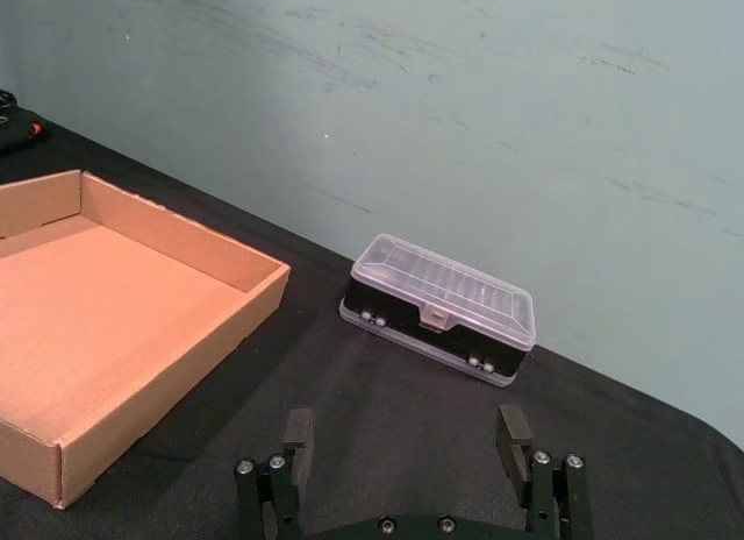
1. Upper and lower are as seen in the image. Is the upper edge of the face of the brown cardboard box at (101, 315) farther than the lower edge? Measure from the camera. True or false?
True.
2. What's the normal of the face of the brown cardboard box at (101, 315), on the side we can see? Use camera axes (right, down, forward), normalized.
x=0.32, y=-0.83, z=-0.45
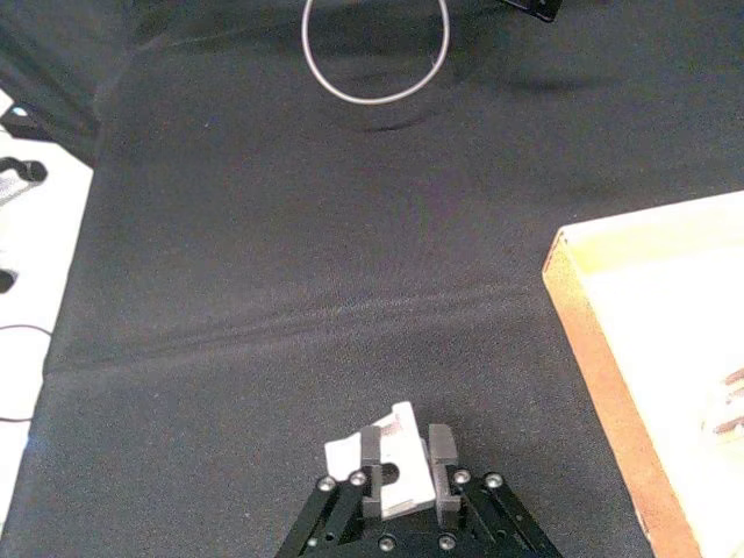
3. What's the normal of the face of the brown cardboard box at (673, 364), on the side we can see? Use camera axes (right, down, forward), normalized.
x=-0.09, y=-0.48, z=-0.87
